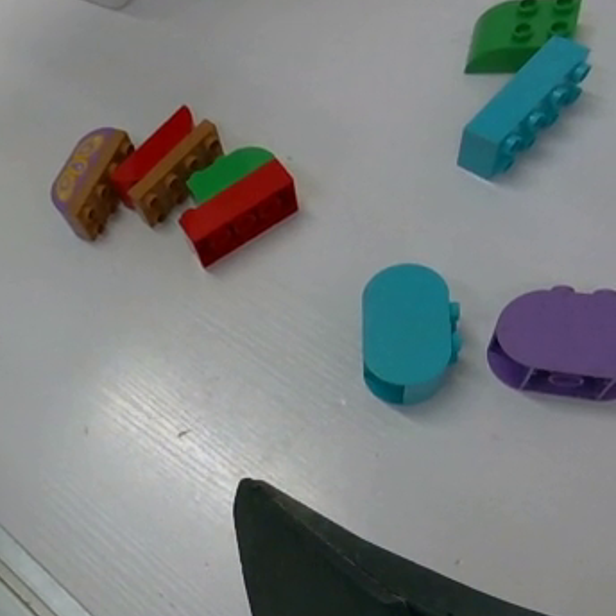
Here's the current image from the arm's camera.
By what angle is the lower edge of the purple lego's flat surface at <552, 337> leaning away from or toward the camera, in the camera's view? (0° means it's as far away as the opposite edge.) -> Toward by 23°.
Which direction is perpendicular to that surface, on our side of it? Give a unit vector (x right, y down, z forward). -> [-0.10, -0.42, -0.90]
